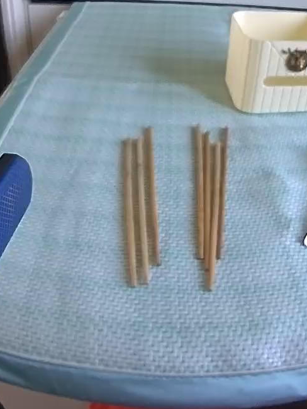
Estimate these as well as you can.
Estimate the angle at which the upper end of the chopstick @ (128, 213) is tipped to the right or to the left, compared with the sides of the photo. left by 2°
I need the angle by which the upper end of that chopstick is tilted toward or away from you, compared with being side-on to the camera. away by 44°
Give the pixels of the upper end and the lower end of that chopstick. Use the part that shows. (126, 139) and (132, 286)
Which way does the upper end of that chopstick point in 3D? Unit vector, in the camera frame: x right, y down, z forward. [-0.07, -0.73, 0.68]
